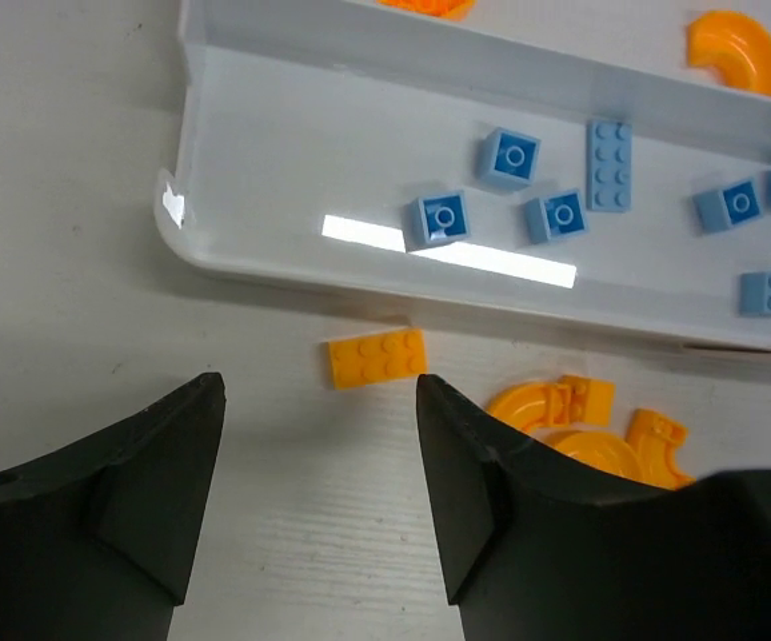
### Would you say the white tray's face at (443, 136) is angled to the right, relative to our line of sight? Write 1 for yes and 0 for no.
1

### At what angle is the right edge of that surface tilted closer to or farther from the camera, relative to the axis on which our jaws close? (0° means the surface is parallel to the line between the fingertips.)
10° farther

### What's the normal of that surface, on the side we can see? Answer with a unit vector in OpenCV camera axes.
[0.23, 0.02, -0.97]

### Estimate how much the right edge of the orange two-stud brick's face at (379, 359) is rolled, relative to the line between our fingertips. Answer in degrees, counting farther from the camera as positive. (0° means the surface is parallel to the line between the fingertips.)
9

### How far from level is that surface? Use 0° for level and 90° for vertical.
2°

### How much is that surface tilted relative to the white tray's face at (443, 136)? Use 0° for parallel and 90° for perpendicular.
2°

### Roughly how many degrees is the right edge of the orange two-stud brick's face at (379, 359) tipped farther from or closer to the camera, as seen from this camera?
13° farther

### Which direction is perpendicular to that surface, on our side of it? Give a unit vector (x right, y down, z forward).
[0.23, -0.01, -0.97]

